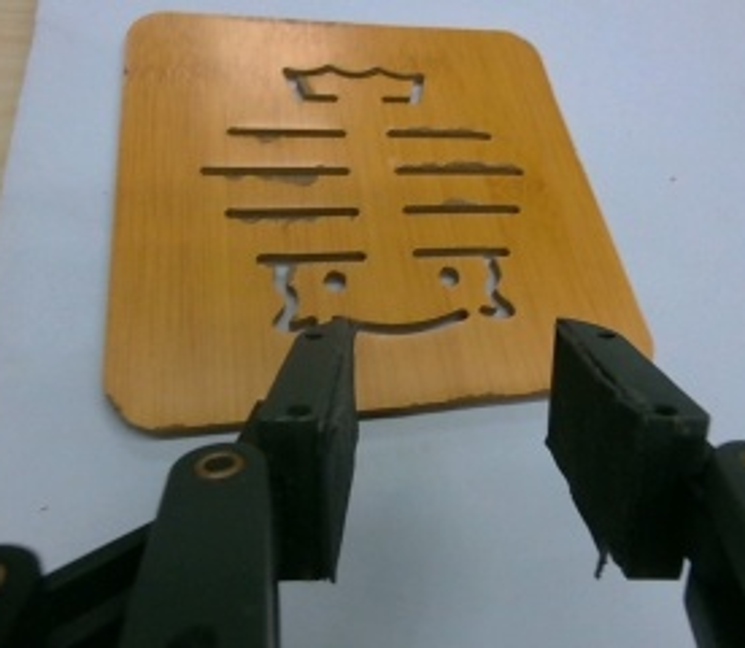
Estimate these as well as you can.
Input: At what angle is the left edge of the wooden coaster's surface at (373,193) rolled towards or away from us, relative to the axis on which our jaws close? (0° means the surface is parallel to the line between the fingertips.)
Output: 11 deg towards us
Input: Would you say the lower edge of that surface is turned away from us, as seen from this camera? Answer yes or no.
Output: no
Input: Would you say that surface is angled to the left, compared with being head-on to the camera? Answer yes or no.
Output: no
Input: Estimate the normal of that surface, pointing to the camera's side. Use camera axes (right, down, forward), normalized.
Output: [0.14, -0.48, -0.87]
